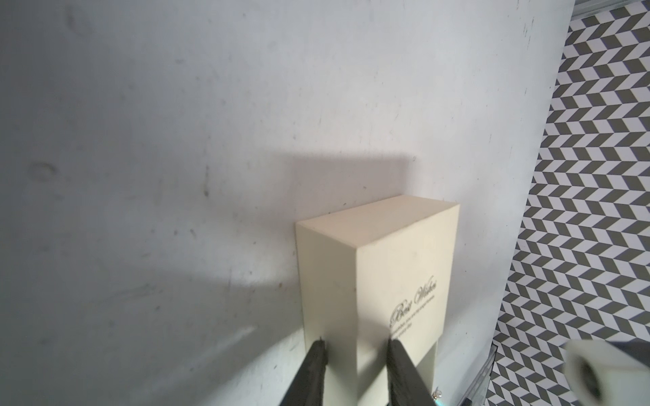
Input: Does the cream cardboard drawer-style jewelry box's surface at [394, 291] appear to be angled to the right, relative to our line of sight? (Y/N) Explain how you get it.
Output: Normal (right, down, forward): (0.64, 0.15, -0.76)
Result: Y
